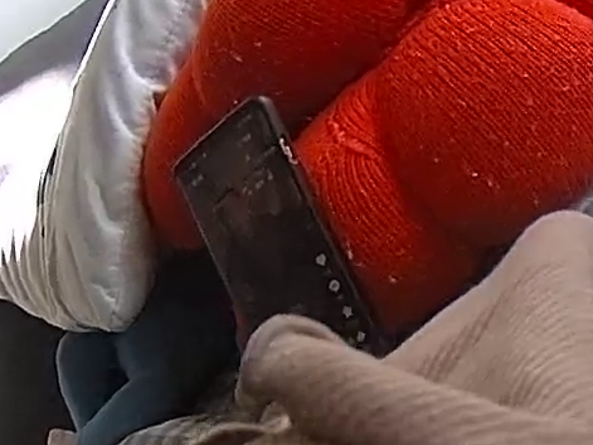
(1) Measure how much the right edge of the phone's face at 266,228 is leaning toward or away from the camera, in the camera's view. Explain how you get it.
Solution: Normal (right, down, forward): (-0.59, 0.19, -0.79)
Result: toward the camera by 39°
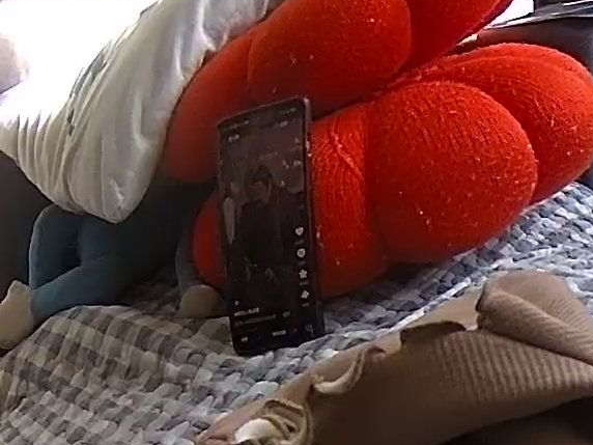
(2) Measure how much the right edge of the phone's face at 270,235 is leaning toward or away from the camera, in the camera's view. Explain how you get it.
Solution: Normal (right, down, forward): (-0.46, 0.03, -0.89)
Result: toward the camera by 29°
